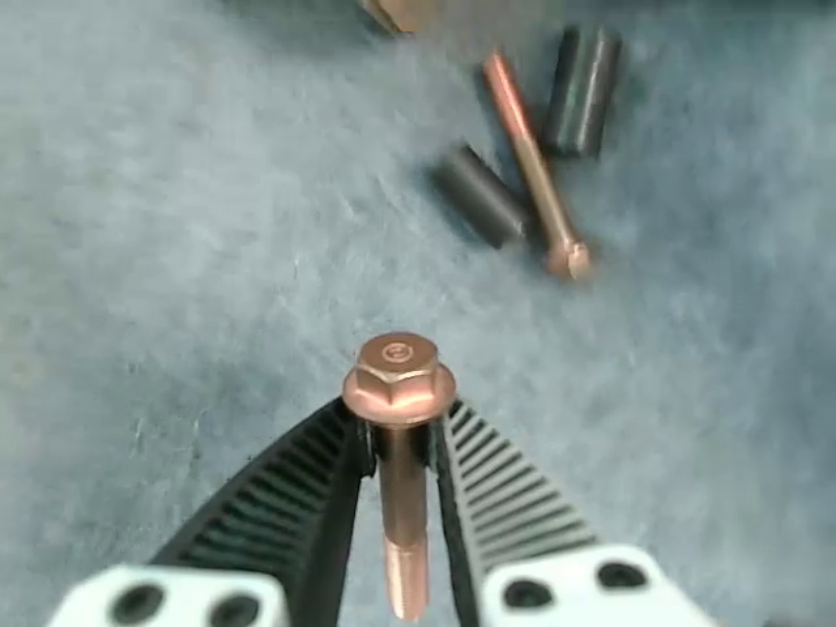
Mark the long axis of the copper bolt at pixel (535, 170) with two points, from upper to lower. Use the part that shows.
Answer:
(489, 54) and (578, 278)
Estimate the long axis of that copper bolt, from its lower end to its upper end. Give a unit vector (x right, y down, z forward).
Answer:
(-0.38, -0.93, -0.02)
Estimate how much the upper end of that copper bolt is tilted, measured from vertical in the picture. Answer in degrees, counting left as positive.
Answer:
22
